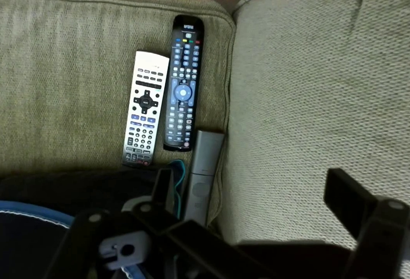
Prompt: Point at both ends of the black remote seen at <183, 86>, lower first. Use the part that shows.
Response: <177, 150> and <189, 15>

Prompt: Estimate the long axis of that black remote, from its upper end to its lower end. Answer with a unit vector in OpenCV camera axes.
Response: (-0.11, 0.96, 0.25)

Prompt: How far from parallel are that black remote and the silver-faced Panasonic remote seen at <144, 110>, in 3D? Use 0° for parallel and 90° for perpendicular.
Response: 6°

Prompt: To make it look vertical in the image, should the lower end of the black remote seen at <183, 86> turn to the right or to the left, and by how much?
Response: turn it 5° to the right

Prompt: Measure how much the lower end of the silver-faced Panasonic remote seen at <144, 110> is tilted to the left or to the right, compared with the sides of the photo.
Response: 7° to the left

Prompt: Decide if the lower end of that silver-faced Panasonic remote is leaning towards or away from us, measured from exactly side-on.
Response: away from us

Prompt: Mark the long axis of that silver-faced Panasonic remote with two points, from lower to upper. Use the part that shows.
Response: <137, 166> and <151, 52>

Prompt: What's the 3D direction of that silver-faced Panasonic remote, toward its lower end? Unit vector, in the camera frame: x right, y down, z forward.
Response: (-0.18, 0.93, 0.31)

